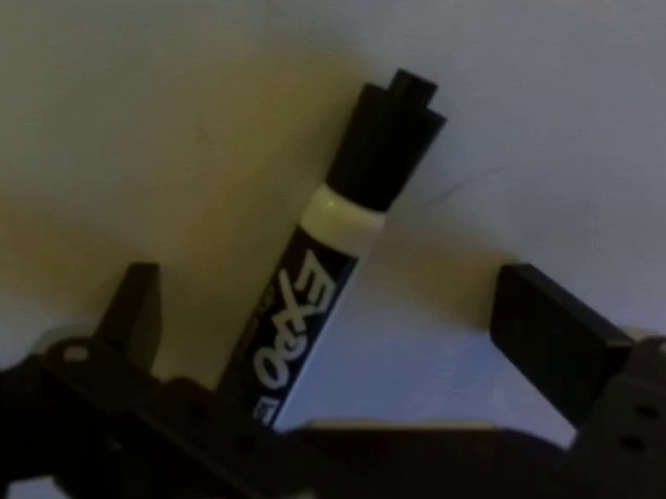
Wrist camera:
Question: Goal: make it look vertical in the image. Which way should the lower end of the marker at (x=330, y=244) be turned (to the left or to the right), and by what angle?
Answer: turn it to the right by 28°

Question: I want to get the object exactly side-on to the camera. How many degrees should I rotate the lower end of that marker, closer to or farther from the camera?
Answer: turn it closer to the camera by 19°

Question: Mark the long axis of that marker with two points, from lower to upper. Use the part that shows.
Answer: (x=241, y=410) and (x=419, y=76)

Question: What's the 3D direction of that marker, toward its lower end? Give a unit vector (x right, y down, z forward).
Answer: [-0.45, 0.84, 0.31]

